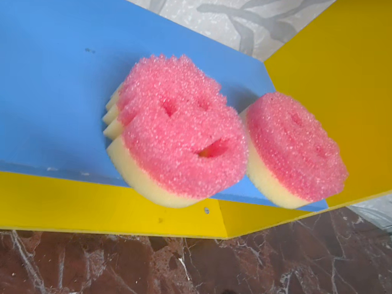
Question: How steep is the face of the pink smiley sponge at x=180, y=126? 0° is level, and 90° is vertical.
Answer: 2°

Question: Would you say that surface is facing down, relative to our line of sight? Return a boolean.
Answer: False

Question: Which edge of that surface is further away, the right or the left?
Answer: Right

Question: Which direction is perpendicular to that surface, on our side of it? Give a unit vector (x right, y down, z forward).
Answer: (0.66, -0.44, -0.60)

